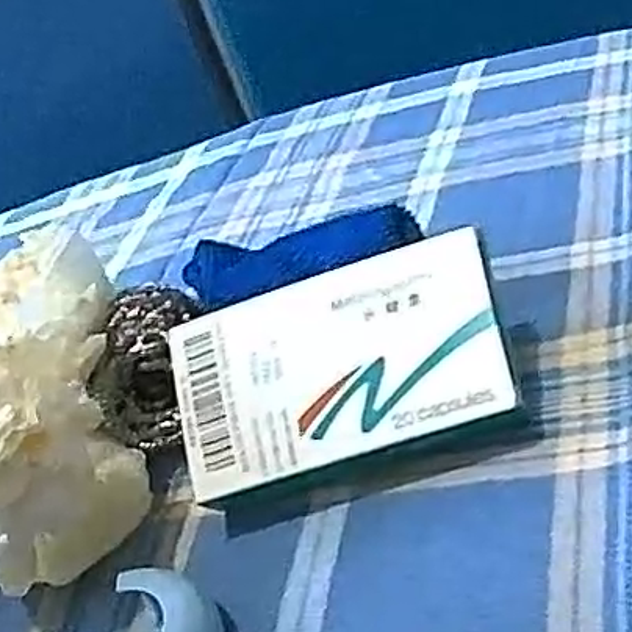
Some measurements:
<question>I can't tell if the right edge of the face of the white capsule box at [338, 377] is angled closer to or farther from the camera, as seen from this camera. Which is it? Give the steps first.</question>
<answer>Normal (right, down, forward): x=-0.36, y=-0.29, z=-0.89
Result: Closer.</answer>
